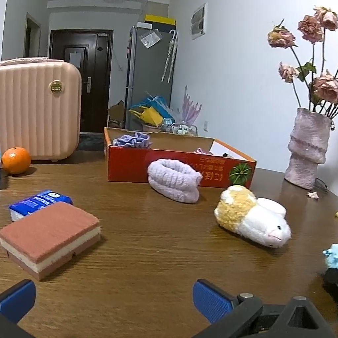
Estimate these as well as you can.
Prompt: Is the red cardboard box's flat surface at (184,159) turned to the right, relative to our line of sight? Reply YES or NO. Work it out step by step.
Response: Normal (right, down, forward): (0.26, 0.37, -0.89)
Result: YES

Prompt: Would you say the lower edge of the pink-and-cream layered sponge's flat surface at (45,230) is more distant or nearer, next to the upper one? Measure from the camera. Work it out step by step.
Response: Normal (right, down, forward): (0.17, -0.94, -0.30)
Result: nearer

